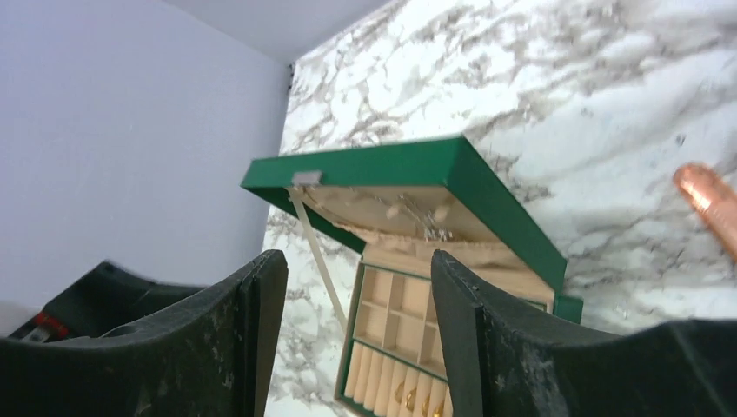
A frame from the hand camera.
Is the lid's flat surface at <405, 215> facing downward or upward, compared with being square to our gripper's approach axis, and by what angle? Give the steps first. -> Normal (right, down, forward): x=-0.28, y=0.94, z=-0.20
Fingers: x=0.00, y=-0.76, z=0.65
Result: 28° down
